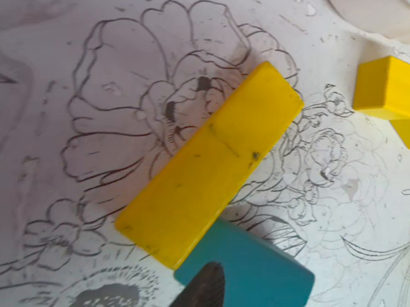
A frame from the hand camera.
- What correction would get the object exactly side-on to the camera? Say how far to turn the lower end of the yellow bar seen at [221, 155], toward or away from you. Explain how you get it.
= Ends: lower [146, 252]; upper [282, 75]
Axis, upper to lower (right, down, forward): x=-0.62, y=0.78, z=-0.08
Result: turn it 6 degrees away from me
